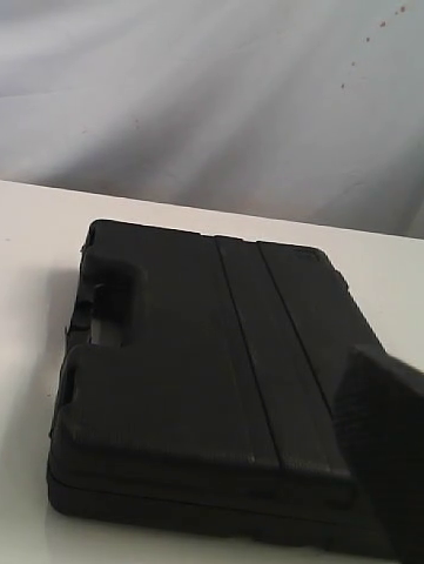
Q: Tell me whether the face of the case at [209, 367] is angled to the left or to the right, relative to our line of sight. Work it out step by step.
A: Normal (right, down, forward): x=0.22, y=-0.85, z=-0.48
Result: right
